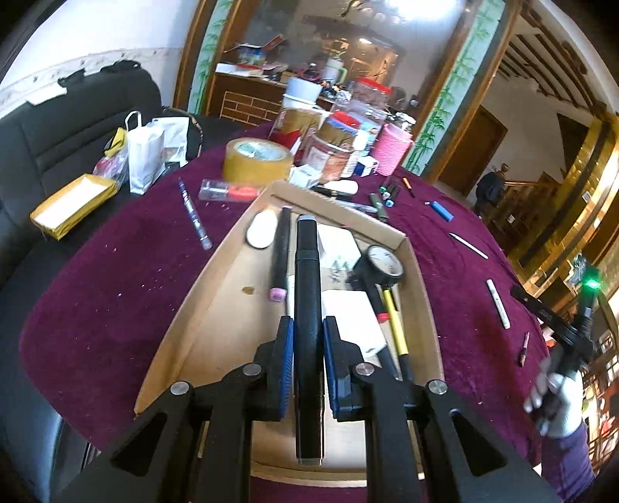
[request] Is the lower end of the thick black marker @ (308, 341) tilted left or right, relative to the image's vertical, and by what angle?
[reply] right by 1°
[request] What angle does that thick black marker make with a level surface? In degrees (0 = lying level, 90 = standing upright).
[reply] 13°
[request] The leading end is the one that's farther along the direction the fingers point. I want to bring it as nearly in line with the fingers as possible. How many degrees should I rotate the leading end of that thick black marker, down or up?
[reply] turn it down by 43°
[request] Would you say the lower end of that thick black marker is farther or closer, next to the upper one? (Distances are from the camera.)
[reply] closer
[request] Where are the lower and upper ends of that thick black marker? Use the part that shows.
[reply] (310, 463) and (306, 216)
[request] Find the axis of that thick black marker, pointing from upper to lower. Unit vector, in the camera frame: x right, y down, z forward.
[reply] (0.02, 0.84, -0.55)
